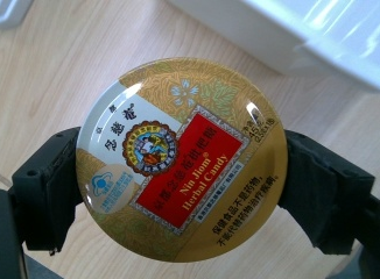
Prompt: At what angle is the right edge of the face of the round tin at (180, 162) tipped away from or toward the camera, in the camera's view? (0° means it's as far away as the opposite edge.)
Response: Away by 5 deg

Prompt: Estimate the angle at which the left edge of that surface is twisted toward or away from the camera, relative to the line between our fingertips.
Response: Away by 2 deg

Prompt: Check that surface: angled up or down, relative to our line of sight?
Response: Down

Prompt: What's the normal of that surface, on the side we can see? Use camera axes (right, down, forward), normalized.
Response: x=0.12, y=0.14, z=-0.98

